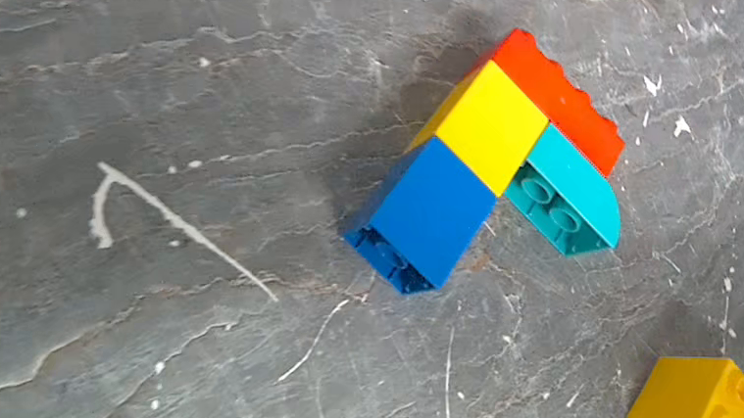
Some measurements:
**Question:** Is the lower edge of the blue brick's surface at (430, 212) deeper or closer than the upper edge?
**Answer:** Closer.

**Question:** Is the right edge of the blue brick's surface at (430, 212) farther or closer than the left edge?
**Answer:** Farther.

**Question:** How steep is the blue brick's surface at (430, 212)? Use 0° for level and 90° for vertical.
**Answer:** 1 degree.

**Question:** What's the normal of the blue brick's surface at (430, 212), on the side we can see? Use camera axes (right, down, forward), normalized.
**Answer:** [0.31, -0.17, -0.93]

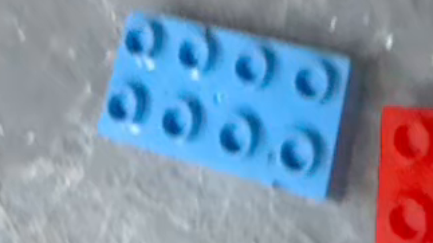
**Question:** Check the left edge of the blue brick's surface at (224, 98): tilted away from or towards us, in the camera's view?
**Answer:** Away.

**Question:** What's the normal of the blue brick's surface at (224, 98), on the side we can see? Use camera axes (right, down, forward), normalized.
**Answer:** [-0.33, -0.12, -0.94]

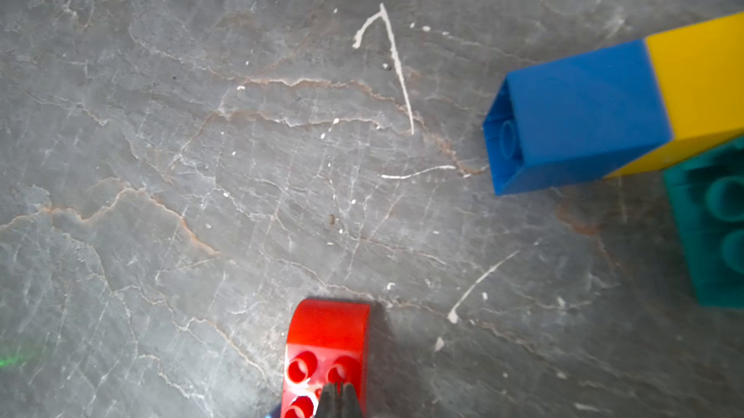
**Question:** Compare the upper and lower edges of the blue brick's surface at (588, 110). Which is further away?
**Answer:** The upper edge.

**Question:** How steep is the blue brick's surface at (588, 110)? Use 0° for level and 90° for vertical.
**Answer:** 1 degree.

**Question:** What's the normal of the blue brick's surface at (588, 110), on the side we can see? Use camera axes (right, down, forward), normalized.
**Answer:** [-0.13, -0.25, -0.96]

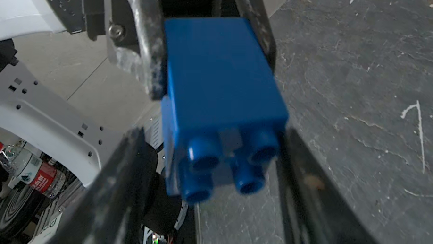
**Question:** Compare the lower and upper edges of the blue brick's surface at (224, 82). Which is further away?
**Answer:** The upper edge.

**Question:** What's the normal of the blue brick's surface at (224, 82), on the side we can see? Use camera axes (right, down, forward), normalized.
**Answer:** [0.05, -0.58, -0.81]

